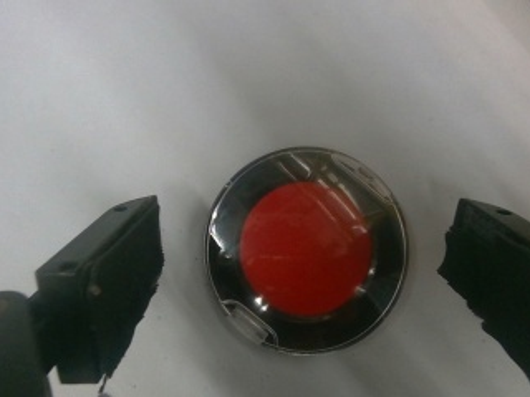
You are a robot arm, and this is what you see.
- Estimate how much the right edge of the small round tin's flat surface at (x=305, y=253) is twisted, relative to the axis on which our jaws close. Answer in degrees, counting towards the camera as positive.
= -2
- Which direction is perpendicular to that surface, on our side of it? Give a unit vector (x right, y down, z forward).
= (0.04, -0.08, -1.00)
